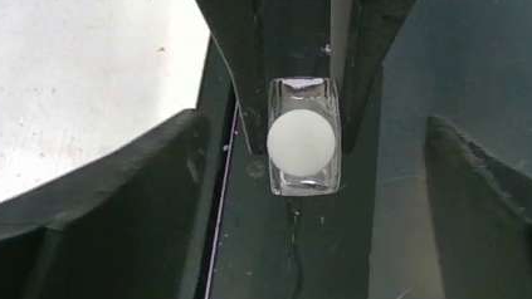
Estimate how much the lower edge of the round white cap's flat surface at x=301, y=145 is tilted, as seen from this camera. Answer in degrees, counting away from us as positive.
4

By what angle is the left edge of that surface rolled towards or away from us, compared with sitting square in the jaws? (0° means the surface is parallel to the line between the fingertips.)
2 deg towards

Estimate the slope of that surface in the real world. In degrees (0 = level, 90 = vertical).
21 deg

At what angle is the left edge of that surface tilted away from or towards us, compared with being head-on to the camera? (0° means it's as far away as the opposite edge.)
1 deg away

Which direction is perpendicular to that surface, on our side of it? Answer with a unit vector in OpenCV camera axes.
[-0.08, 0.08, -0.99]

